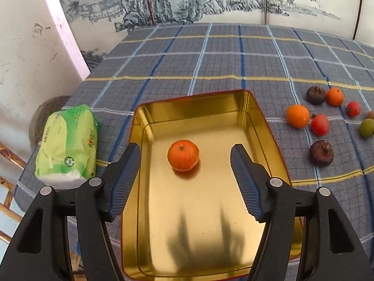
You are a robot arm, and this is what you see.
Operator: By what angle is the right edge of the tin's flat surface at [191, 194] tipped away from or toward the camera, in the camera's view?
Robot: Toward by 6 degrees
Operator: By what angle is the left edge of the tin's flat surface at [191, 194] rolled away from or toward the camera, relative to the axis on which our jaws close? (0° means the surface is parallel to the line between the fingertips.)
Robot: Away by 8 degrees
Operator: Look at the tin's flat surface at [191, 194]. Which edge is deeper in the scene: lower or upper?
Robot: Upper
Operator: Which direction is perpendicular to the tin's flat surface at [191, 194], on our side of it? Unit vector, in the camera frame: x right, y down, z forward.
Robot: [-0.12, -0.55, -0.83]
